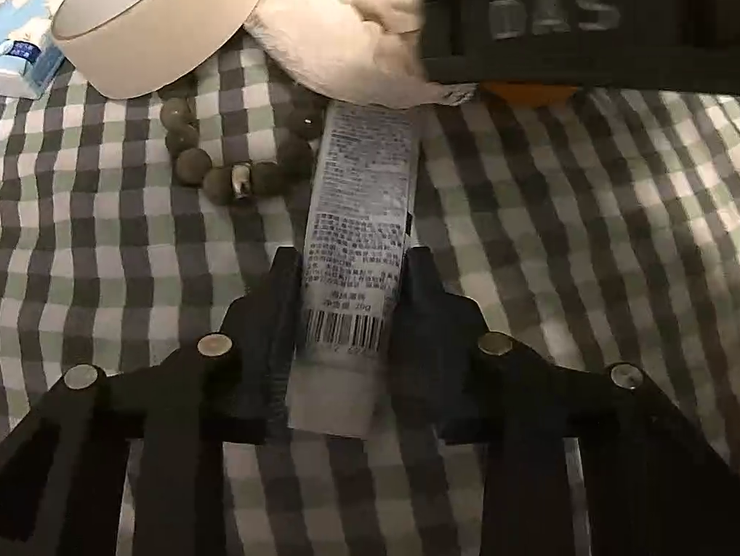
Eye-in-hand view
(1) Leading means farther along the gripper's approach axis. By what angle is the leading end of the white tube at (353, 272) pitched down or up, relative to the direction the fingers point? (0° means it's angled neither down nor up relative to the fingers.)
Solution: up by 46 degrees
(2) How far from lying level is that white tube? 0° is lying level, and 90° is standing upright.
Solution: 3 degrees
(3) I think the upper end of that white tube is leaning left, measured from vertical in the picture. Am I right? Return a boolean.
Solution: false
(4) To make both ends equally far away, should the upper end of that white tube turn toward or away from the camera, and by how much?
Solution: turn it toward the camera by 15 degrees
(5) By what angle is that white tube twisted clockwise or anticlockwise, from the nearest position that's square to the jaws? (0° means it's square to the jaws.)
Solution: clockwise by 12 degrees
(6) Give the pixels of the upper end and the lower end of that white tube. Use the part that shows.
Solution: (378, 106) and (326, 436)
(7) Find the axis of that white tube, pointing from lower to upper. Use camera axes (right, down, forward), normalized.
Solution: x=0.14, y=-0.97, z=0.22
